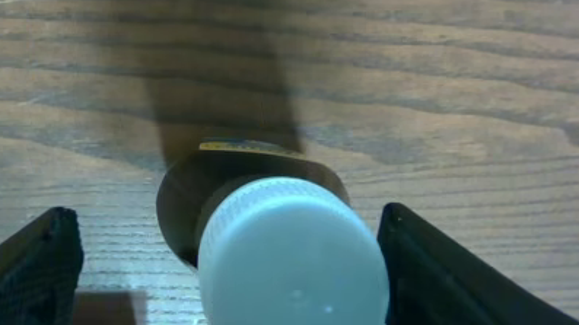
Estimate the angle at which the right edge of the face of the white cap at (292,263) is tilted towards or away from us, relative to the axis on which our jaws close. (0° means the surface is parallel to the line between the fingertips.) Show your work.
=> Normal (right, down, forward): (0.18, 0.06, -0.98)
Line between the fingertips: (0.99, -0.01, 0.15)
Result: away from us by 2 degrees
